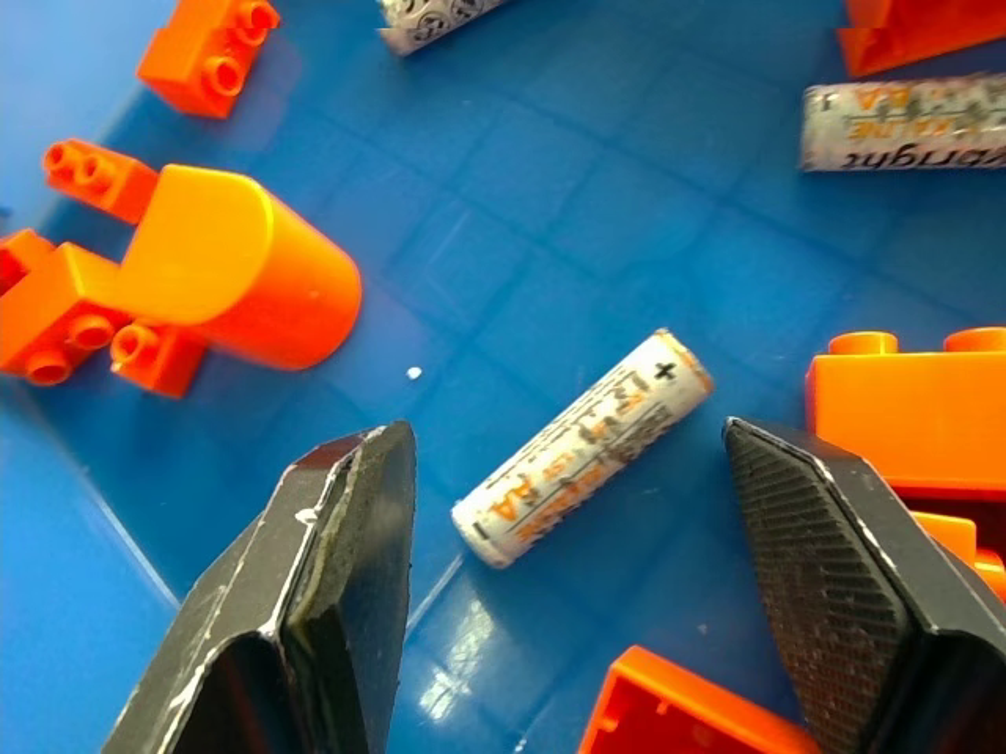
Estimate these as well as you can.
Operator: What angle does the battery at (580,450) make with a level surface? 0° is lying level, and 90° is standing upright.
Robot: 3 deg
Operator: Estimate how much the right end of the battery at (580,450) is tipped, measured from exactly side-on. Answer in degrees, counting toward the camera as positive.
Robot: 6
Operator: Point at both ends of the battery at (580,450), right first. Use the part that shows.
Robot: (693,353) and (468,546)
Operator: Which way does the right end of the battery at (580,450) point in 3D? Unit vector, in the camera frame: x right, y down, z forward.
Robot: (0.74, -0.66, -0.12)
